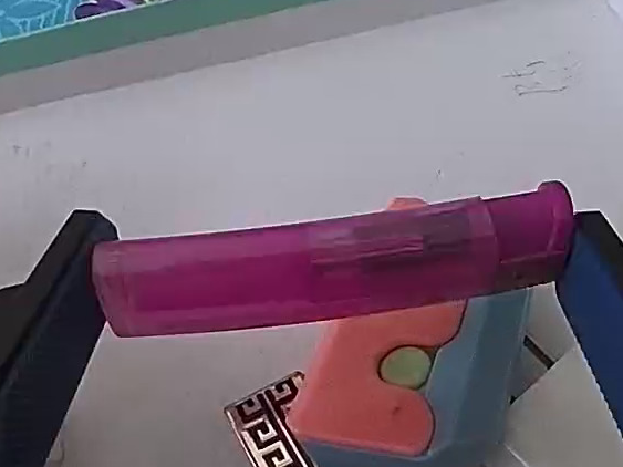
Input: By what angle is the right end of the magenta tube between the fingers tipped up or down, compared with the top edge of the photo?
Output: Up by 8°
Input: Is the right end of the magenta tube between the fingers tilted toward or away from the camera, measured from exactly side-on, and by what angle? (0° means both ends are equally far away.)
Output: Away by 4°
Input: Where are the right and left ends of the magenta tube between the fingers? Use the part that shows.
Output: (576, 227) and (95, 296)
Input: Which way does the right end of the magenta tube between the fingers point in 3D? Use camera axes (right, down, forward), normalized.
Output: [0.99, -0.14, 0.03]
